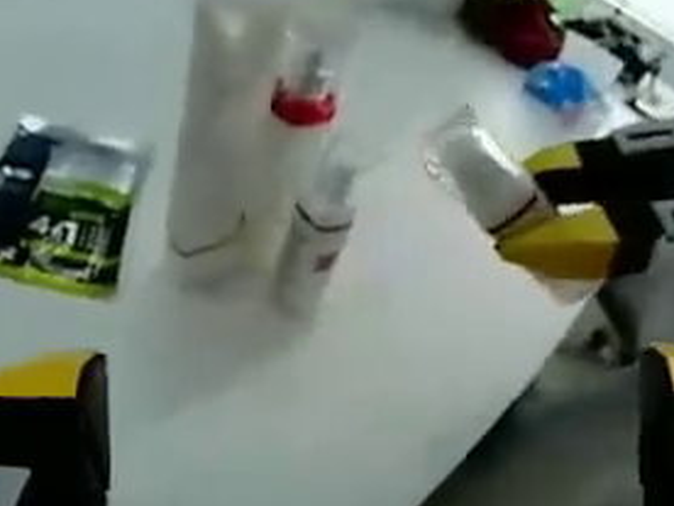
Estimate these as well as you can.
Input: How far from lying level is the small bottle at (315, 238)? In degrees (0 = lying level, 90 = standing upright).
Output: 86°.
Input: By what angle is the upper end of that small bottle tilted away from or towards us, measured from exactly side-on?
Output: Towards by 40°.
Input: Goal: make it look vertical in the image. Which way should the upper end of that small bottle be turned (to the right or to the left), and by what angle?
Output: Turn it left by 18°.
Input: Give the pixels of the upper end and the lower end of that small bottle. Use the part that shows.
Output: (340, 163) and (290, 314)
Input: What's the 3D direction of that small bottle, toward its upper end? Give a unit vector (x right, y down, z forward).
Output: x=0.27, y=-0.73, z=-0.63
